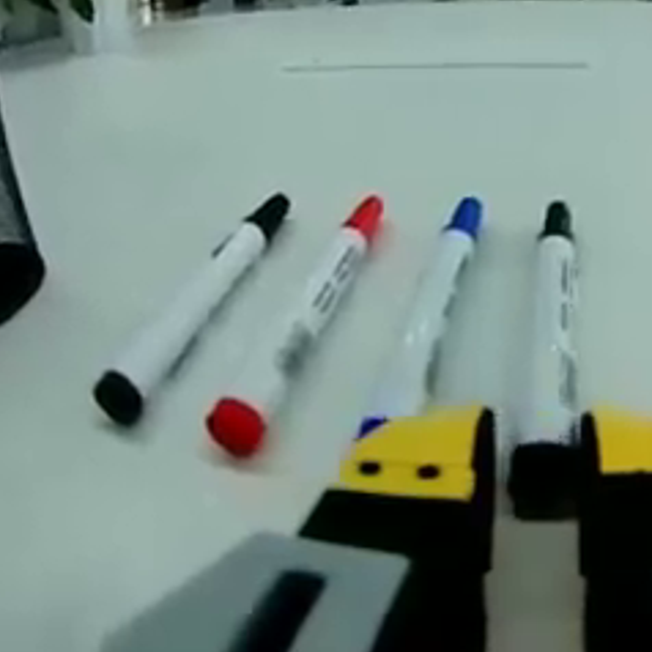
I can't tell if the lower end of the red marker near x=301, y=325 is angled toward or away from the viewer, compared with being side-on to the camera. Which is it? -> toward the viewer
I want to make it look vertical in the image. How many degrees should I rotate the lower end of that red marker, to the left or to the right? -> turn it to the right by 33 degrees
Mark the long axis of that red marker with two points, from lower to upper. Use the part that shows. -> x=224, y=449 and x=384, y=201
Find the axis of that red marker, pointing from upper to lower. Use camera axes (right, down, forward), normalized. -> (-0.37, 0.60, -0.71)
